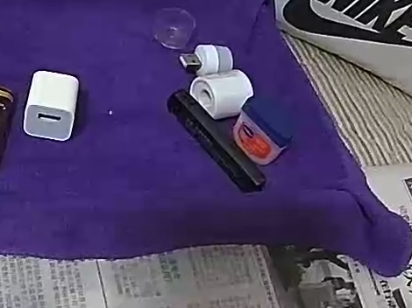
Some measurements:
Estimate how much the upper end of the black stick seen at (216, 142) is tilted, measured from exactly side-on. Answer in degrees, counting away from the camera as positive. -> 11
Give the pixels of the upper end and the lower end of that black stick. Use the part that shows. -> (172, 94) and (260, 191)
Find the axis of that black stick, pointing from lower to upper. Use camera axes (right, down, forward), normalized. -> [-0.66, -0.73, 0.19]
